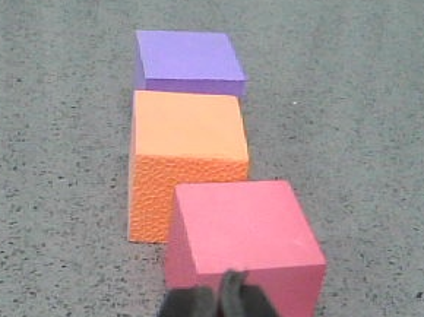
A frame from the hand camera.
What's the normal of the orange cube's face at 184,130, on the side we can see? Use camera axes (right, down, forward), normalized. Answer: (0.11, -0.80, -0.59)
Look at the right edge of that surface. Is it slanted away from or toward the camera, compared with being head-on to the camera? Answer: away from the camera
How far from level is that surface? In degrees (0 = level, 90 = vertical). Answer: 1°
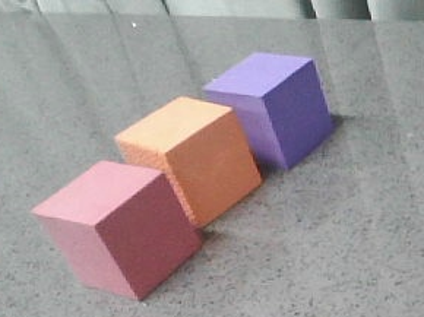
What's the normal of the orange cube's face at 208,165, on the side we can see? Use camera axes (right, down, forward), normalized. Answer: (0.57, 0.17, -0.80)
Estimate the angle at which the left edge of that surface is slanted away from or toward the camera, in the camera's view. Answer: 35° toward the camera
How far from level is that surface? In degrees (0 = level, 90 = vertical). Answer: 90°
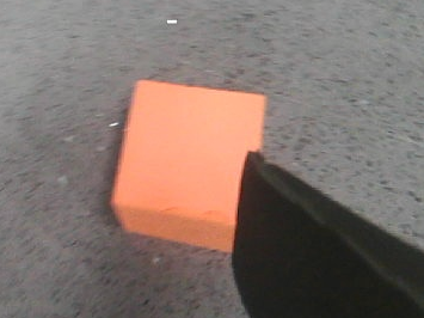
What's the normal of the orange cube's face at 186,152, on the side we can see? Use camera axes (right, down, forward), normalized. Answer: (0.00, -0.32, -0.95)
